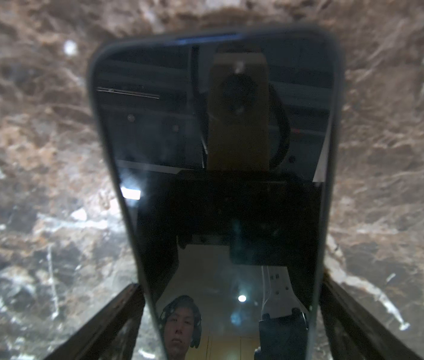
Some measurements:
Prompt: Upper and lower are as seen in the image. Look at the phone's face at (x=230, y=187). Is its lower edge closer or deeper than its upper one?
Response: Deeper.

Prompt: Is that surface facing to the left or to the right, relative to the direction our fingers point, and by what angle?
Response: 2° left.

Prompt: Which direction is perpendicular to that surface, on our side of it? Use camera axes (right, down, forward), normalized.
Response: [-0.11, 0.31, -0.94]

